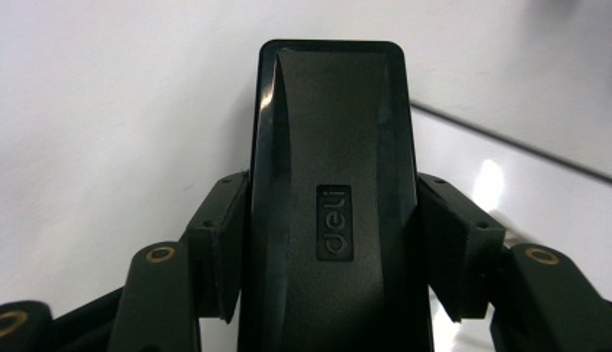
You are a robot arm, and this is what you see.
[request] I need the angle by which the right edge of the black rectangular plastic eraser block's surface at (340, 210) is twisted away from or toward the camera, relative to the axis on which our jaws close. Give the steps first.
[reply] Normal (right, down, forward): (0.03, -0.30, -0.95)
Line between the fingertips: (1.00, 0.00, 0.01)
Result: away by 1°
